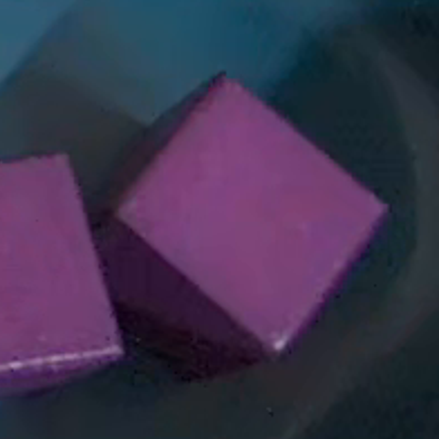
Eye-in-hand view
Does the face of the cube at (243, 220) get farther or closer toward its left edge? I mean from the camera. Closer.
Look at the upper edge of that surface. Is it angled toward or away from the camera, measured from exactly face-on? Away from the camera.
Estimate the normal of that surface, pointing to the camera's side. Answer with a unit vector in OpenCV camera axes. (0.42, -0.24, -0.88)
